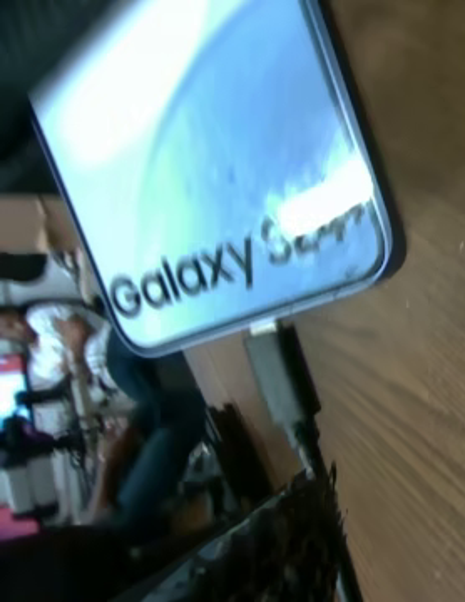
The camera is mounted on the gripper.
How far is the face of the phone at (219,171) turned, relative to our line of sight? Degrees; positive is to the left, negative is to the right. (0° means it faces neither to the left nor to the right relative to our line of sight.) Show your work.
Normal (right, down, forward): (-0.73, 0.16, -0.67)
Result: 48

